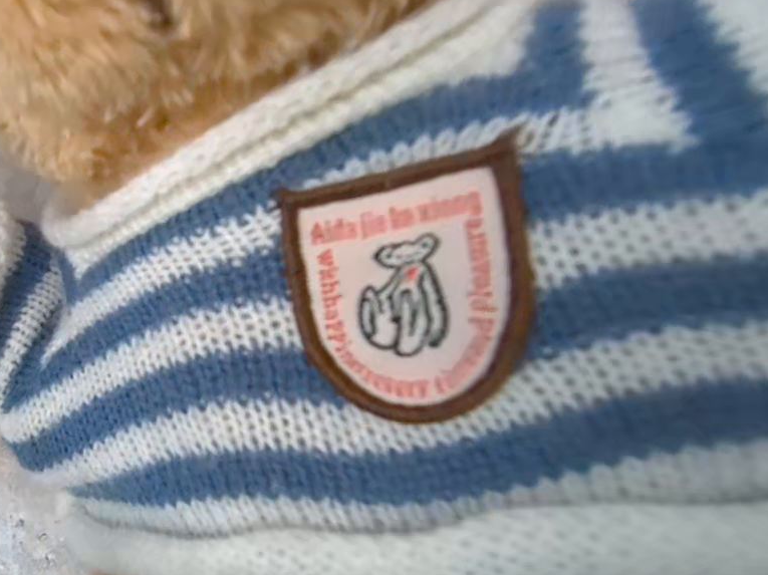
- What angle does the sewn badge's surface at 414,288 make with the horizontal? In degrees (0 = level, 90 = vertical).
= 22°.
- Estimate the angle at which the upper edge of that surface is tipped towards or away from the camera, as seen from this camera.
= 3° away from the camera.
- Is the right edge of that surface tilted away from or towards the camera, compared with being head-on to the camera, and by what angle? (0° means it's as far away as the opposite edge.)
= 2° towards the camera.
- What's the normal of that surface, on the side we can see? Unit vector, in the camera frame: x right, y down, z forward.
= [-0.08, -0.05, -1.00]
